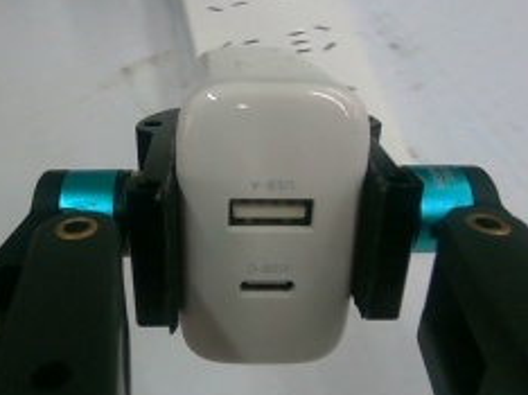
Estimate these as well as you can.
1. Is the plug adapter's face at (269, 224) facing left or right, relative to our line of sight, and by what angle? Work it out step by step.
Normal (right, down, forward): x=0.09, y=0.32, z=-0.94
Result: 6 deg right
